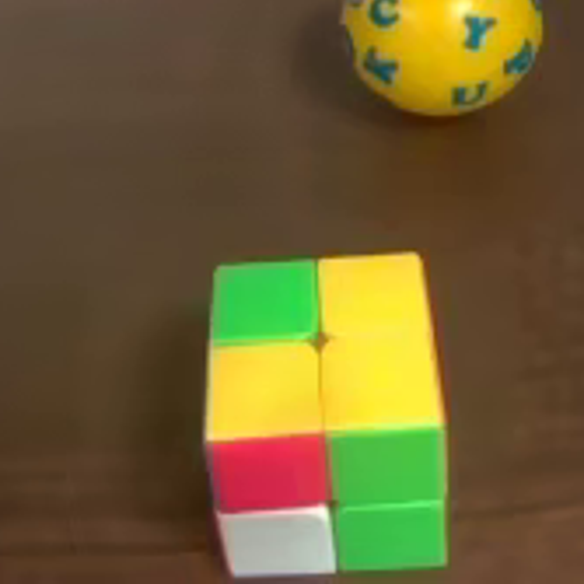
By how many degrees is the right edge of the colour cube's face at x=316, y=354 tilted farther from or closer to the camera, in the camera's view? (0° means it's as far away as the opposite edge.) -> closer by 6 deg
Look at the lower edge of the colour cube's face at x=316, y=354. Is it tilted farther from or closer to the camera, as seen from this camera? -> closer
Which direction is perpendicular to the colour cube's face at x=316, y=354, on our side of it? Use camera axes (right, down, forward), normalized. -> [-0.09, -0.69, -0.72]
